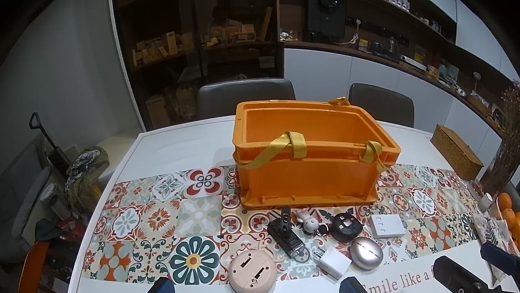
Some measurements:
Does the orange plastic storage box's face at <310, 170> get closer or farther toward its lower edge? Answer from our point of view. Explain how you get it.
Normal (right, down, forward): x=0.05, y=0.65, z=-0.76
Result: Farther
